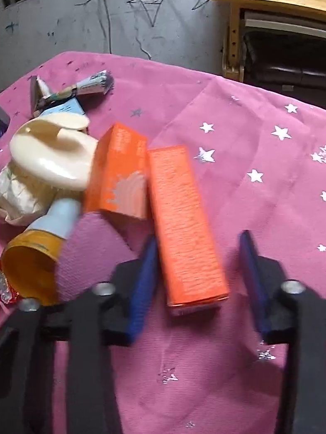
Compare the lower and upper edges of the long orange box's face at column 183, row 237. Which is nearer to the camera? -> lower
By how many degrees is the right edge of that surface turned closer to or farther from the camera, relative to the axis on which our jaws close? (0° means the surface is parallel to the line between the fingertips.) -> farther by 4 deg
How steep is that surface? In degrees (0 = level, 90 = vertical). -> 5 deg
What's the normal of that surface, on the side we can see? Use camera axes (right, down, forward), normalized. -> x=-0.04, y=-0.51, z=-0.86
